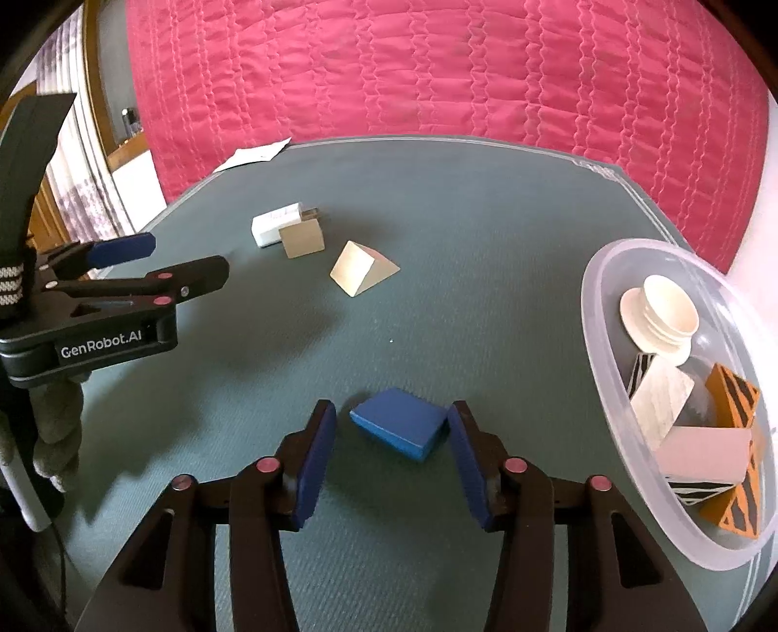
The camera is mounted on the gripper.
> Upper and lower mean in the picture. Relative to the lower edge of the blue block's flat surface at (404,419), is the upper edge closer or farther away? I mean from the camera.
farther away
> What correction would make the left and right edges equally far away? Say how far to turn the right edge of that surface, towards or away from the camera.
turn it 2° towards the camera
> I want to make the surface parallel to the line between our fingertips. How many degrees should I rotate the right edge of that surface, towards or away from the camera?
turn it 1° away from the camera
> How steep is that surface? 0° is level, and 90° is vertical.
19°
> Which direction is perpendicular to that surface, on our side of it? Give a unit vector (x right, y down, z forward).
(-0.01, -0.88, -0.48)
